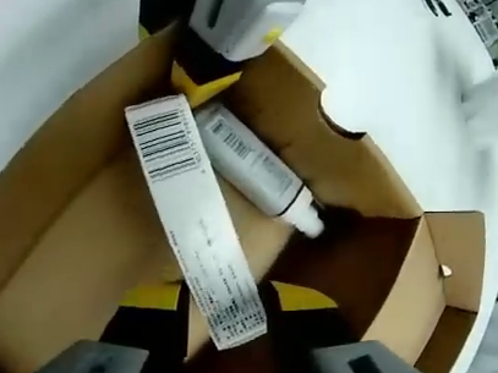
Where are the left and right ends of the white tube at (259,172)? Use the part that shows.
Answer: (196,113) and (320,232)
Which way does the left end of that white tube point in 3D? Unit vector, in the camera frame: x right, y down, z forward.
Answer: x=-0.71, y=-0.67, z=-0.24
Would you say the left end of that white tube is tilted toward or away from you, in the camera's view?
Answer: toward
